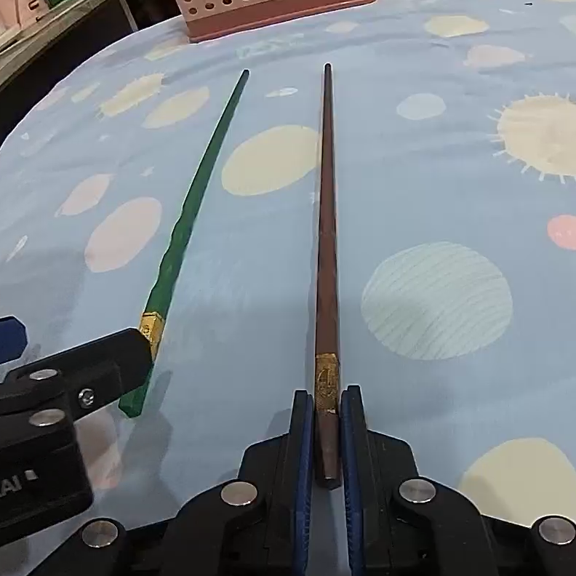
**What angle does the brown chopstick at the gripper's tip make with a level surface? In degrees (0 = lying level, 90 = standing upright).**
1°

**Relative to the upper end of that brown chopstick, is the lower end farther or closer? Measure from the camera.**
Closer

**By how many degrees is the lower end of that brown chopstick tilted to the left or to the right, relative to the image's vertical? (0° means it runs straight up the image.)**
0°

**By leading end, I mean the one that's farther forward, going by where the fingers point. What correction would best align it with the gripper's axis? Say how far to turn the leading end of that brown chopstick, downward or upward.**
Turn it 37° downward

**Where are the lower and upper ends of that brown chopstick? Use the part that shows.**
(327, 487) and (327, 64)

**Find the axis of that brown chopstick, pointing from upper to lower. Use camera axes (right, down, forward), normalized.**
(-0.05, 0.78, -0.63)

